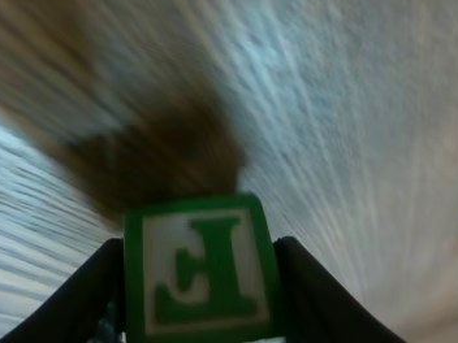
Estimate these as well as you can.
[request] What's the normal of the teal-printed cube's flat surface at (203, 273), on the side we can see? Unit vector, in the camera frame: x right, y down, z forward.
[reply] (0.10, -0.33, -0.94)
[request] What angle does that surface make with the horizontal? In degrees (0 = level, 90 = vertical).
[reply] 78 degrees
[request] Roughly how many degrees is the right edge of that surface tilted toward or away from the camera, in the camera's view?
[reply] 2 degrees away
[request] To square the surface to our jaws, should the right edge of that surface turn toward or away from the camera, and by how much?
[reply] turn it 2 degrees toward the camera
